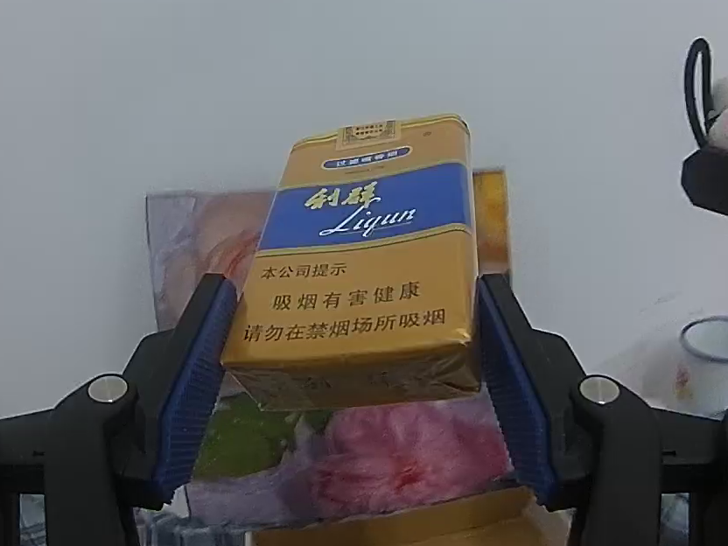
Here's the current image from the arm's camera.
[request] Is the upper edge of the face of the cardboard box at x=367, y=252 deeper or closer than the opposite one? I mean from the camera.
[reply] deeper
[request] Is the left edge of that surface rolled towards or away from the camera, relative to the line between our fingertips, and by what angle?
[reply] away from the camera by 12 degrees
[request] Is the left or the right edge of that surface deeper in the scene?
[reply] the left edge
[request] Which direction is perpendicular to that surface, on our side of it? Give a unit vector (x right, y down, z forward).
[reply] x=-0.18, y=-0.67, z=-0.72
